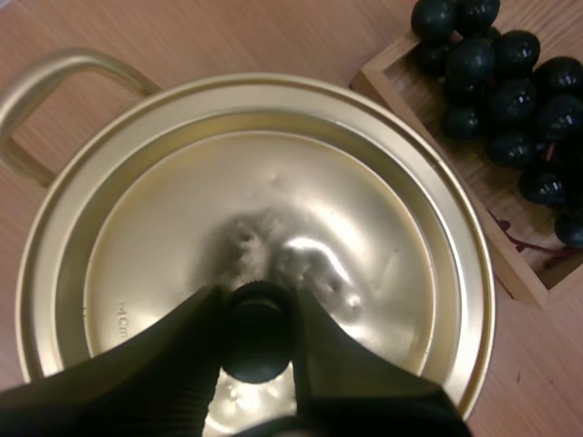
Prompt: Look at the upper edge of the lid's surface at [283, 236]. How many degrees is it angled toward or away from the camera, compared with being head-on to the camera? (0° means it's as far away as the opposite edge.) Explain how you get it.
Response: Normal (right, down, forward): (0.02, 0.09, -1.00)
Result: 8° toward

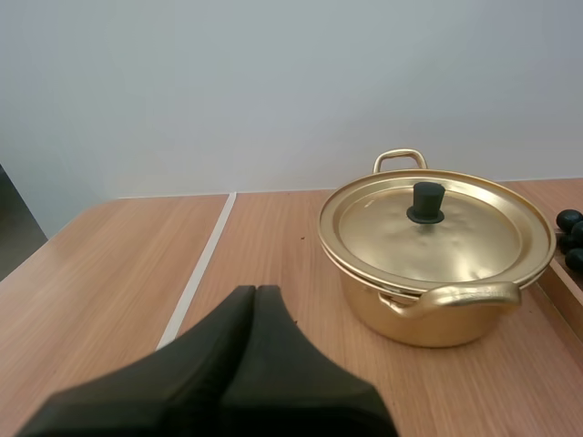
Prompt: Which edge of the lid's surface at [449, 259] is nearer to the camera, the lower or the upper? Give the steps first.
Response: Normal (right, down, forward): (-0.12, -0.84, -0.53)
Result: lower

